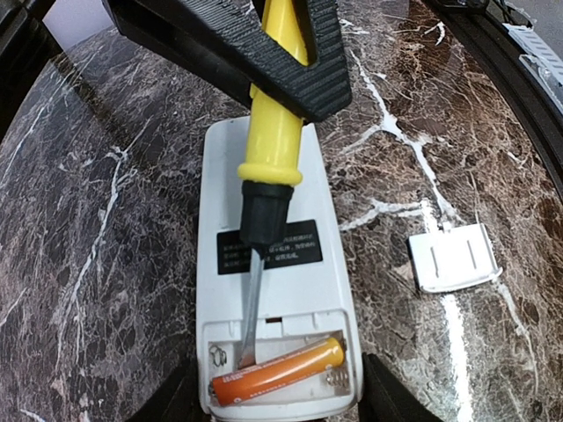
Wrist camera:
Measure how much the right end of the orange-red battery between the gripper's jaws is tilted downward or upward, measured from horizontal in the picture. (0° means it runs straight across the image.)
21 deg upward.

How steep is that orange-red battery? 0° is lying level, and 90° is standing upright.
11 deg.

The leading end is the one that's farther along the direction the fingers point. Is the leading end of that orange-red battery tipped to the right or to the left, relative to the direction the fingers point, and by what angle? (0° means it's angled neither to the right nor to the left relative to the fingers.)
73 deg to the right.

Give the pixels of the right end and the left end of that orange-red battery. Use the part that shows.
column 342, row 347 and column 214, row 395

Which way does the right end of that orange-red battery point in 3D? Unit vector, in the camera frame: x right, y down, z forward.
(0.93, -0.32, 0.19)

